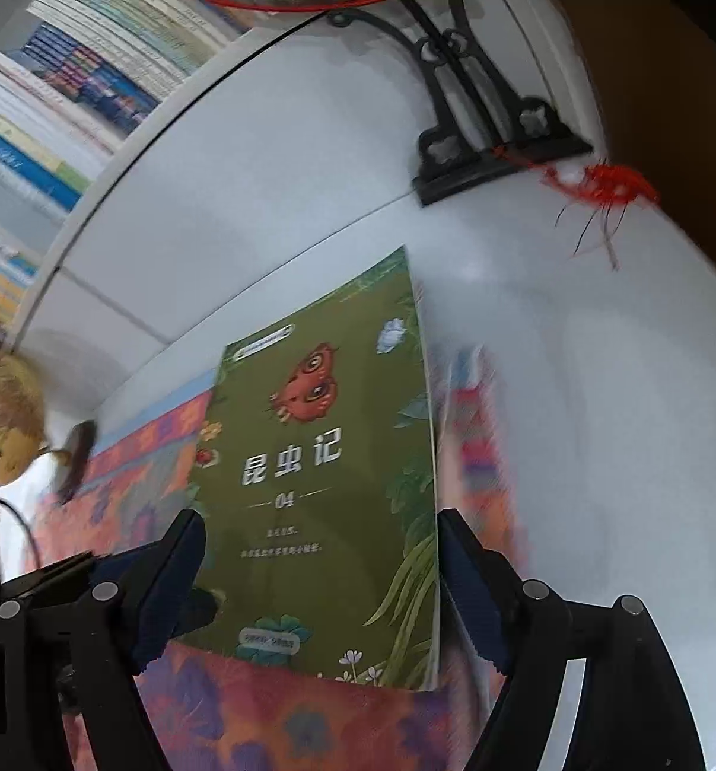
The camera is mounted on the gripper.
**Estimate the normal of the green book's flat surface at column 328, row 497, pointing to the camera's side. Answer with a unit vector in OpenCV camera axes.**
(-0.54, -0.51, -0.67)

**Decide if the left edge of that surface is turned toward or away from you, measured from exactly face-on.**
away

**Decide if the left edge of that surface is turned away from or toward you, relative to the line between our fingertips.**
away

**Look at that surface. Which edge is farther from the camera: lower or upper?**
the upper edge

